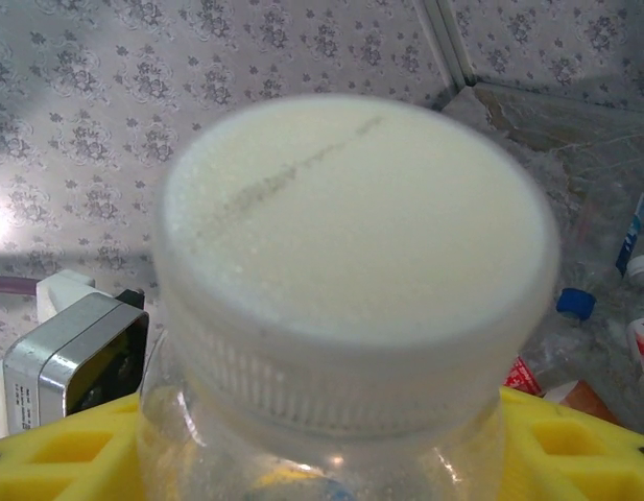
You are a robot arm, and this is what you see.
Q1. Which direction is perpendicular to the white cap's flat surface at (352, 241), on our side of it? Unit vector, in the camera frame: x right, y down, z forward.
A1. x=0.09, y=-0.56, z=-0.82

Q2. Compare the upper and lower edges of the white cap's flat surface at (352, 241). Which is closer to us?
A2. lower

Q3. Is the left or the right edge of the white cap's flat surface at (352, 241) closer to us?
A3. left

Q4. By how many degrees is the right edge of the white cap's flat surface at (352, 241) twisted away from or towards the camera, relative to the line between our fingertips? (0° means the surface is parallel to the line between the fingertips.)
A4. 5° away

